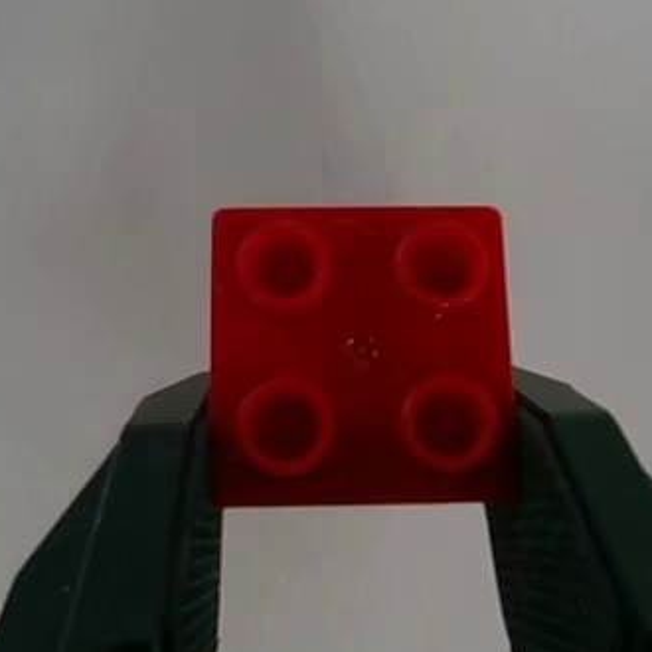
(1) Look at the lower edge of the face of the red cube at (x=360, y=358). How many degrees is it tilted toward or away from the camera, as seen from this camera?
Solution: 2° toward
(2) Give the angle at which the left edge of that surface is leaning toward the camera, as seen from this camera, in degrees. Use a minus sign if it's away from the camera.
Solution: 3
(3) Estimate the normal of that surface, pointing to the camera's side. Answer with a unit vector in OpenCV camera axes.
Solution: (0.01, -0.07, -1.00)
